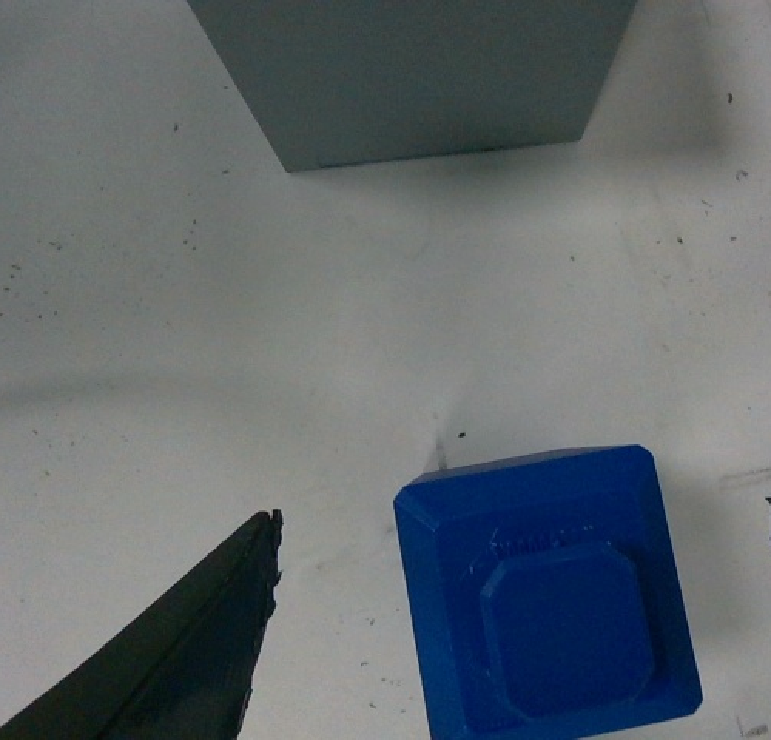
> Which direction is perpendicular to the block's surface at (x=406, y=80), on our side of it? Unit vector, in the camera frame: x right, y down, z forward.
[0.12, 0.98, -0.15]
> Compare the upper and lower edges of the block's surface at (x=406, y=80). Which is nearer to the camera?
upper
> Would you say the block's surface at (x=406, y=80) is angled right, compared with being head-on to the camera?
yes
